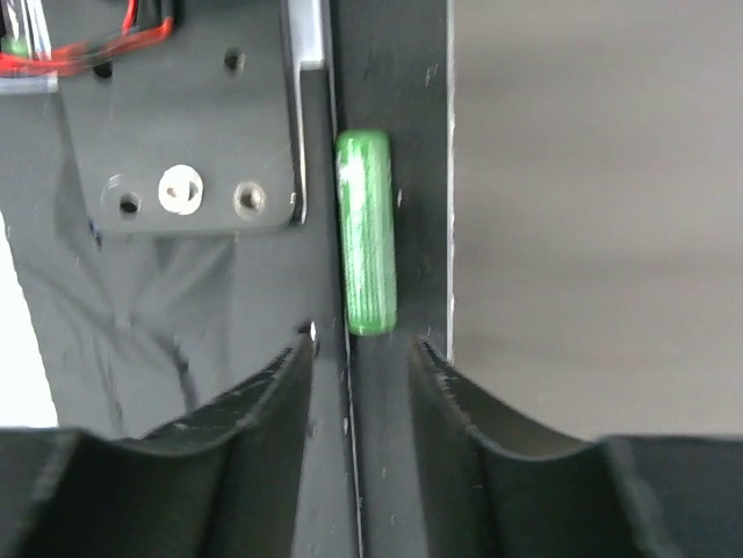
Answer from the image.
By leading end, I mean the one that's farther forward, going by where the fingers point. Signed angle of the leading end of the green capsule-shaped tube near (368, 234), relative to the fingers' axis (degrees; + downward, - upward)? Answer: -55
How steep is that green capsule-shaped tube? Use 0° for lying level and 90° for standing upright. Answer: 1 deg
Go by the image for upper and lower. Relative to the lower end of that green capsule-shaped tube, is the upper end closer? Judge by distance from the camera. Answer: yes
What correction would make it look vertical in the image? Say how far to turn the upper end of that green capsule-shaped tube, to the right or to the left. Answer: turn it to the right by 3 deg
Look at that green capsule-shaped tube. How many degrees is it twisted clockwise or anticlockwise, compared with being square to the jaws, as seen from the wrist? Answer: anticlockwise by 5 deg
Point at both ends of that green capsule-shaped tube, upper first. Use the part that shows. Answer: (362, 130) and (374, 335)
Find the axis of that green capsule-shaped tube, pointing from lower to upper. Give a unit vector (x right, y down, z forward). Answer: x=-0.06, y=-0.97, z=-0.24
